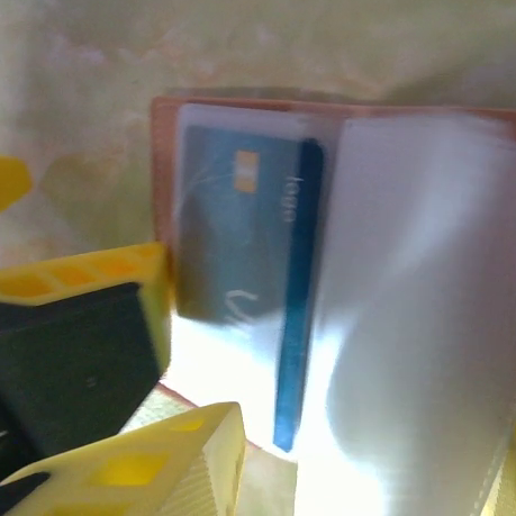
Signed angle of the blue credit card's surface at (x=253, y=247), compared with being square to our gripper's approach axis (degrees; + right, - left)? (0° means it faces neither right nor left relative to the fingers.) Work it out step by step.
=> Normal (right, down, forward): x=-0.69, y=0.15, z=-0.71
Fingers: x=0.18, y=-0.44, z=0.88
Result: -33
